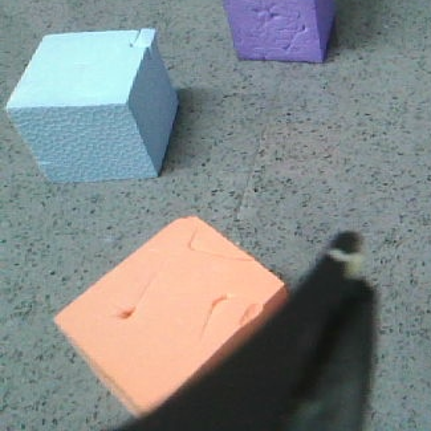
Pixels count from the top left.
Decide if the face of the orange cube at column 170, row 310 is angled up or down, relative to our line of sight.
Up.
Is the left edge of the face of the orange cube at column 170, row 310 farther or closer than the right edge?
Farther.
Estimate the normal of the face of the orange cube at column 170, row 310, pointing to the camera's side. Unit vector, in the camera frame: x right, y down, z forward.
x=-0.21, y=-0.61, z=-0.76
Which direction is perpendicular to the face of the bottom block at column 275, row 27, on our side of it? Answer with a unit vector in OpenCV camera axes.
x=-0.27, y=0.79, z=-0.55
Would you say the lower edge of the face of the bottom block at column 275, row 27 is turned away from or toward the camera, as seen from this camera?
Away from the camera.
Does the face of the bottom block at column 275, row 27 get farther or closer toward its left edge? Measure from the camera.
Farther.
